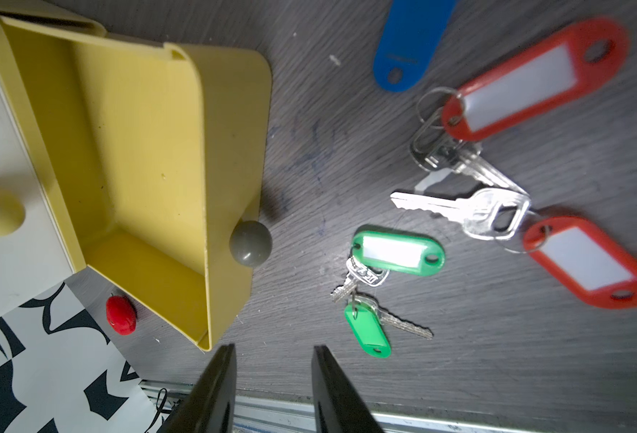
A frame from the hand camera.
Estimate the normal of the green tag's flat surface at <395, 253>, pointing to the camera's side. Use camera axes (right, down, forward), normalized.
[-0.36, 0.41, -0.84]

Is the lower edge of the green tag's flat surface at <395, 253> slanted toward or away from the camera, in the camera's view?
away

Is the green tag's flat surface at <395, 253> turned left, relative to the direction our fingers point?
yes

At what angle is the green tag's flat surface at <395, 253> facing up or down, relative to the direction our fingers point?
2° down

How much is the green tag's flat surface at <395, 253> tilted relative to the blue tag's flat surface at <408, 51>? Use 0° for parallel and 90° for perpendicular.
4°

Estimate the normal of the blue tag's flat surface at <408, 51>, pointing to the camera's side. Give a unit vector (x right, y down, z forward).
[-0.39, 0.46, -0.80]

